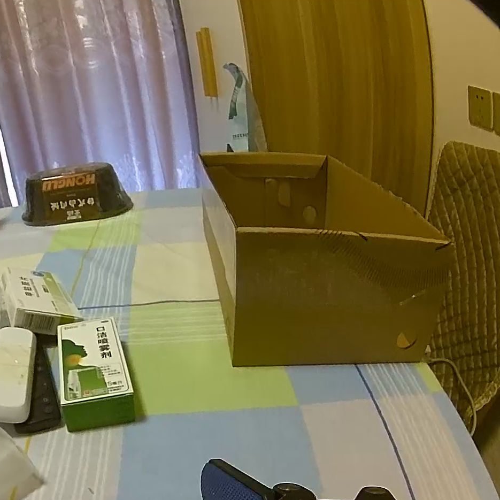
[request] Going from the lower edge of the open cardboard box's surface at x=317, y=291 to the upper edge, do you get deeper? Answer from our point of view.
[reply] nope
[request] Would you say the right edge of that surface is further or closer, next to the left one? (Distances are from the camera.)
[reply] further
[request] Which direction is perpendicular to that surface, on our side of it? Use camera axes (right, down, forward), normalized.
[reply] (0.17, 0.40, -0.90)
